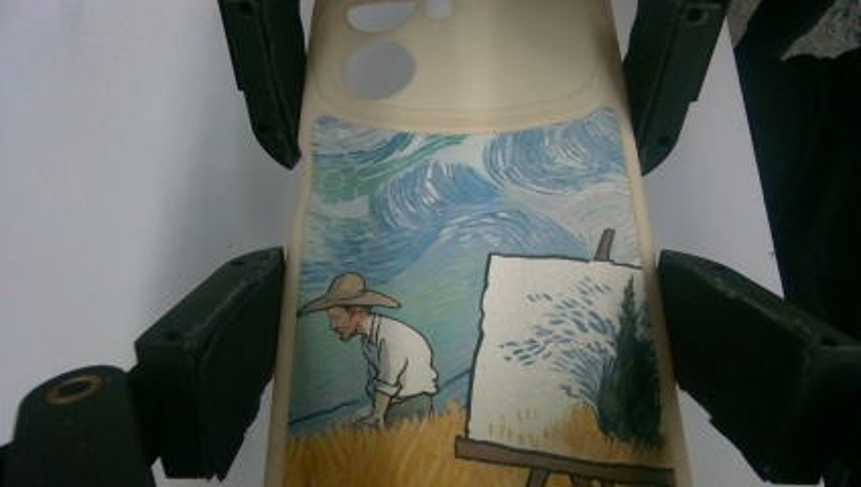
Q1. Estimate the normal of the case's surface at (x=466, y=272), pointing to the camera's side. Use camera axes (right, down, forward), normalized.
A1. (0.01, -0.32, -0.95)

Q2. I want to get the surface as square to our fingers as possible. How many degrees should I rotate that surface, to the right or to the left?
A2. turn it to the left by 1 deg

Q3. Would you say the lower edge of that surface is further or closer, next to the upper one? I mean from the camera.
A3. closer

